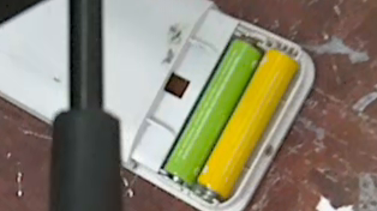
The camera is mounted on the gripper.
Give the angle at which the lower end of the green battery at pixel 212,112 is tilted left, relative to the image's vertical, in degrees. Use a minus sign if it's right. 28
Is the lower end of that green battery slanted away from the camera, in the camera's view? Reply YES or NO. NO
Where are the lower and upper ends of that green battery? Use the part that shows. 176,179 and 248,42
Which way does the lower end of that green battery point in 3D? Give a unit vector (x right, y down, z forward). [-0.48, 0.86, -0.17]
